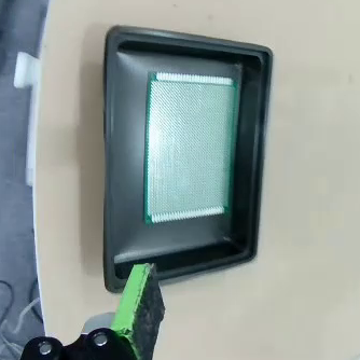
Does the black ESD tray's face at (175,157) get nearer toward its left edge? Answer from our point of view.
yes

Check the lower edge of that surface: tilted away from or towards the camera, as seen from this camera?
away

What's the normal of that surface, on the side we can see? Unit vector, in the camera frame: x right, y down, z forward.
x=0.46, y=0.23, z=-0.86

